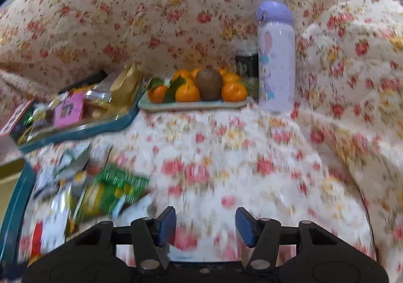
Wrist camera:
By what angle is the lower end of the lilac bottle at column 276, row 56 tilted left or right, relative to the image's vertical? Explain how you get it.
Ends: lower column 276, row 112; upper column 271, row 1
Result: right by 3°

